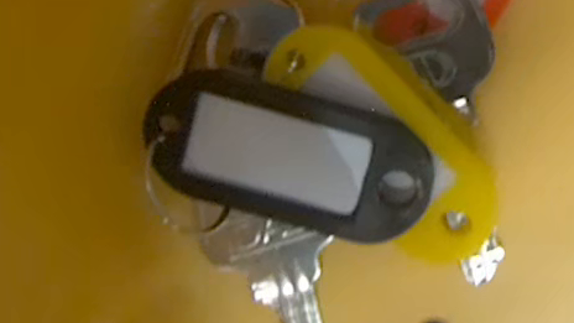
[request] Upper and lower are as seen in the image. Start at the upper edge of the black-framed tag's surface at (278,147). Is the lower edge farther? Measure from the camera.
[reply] Yes
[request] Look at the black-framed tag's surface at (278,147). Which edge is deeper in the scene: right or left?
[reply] The left edge
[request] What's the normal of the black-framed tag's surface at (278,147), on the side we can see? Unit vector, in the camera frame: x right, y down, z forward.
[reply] x=-0.28, y=0.38, z=-0.88
